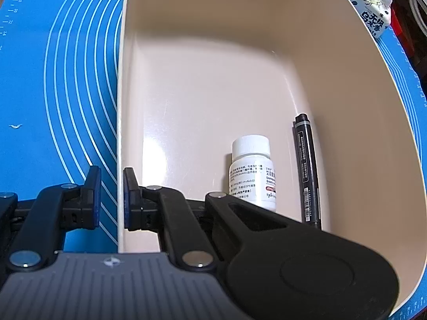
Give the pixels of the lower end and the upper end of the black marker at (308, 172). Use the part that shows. (311, 230) and (299, 114)
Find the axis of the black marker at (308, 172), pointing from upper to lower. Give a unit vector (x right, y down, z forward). (0.02, 0.95, -0.32)
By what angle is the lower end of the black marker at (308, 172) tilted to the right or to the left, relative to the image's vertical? To the right by 6°.
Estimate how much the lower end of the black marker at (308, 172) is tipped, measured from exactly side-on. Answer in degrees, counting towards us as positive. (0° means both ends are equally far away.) 15
